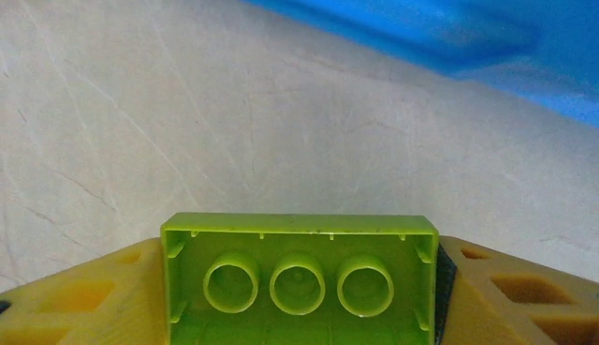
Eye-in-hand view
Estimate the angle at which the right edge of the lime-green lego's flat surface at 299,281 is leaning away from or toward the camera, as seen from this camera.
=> toward by 4 deg
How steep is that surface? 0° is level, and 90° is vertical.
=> 3 deg
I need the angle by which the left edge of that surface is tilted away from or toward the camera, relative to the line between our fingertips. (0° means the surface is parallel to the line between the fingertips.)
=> away by 4 deg
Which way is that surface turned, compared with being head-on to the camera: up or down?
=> down
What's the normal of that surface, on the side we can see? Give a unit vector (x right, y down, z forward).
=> x=-0.07, y=0.20, z=-0.98
